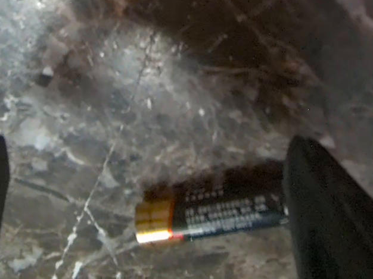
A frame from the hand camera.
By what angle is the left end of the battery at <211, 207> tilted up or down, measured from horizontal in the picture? 12 degrees down
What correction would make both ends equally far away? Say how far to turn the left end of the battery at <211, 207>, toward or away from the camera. turn it 7 degrees toward the camera
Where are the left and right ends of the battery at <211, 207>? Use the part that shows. <134, 223> and <289, 190>
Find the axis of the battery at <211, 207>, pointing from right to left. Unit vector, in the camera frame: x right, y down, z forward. x=-0.97, y=0.21, z=0.14
